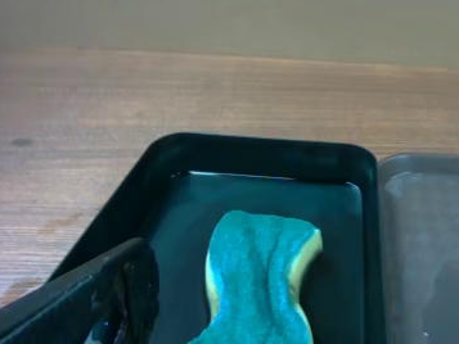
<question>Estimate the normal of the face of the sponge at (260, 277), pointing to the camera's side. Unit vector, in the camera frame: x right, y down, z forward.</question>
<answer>x=-0.11, y=-0.77, z=-0.62</answer>
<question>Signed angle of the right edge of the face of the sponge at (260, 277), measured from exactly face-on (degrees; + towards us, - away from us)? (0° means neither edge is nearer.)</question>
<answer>6</answer>
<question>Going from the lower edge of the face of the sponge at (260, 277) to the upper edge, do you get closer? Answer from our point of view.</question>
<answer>no</answer>
